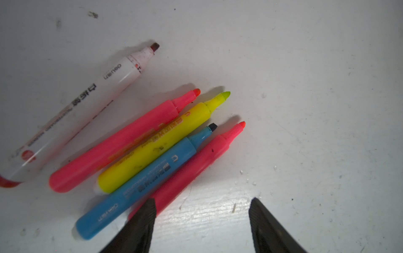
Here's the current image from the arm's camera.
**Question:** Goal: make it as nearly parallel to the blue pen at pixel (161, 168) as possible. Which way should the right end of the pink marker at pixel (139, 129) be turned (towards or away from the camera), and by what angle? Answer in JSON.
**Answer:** {"turn": "none", "degrees": 0}

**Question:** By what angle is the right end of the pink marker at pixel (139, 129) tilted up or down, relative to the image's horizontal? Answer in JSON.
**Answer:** {"direction": "up", "degrees": 33}

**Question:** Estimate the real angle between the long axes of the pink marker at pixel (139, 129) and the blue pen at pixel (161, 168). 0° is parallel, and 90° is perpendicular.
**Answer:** 3 deg

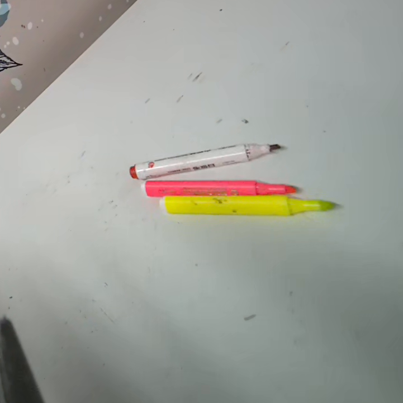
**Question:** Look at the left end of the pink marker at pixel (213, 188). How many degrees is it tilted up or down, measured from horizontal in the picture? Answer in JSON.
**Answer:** {"direction": "none", "degrees": 0}

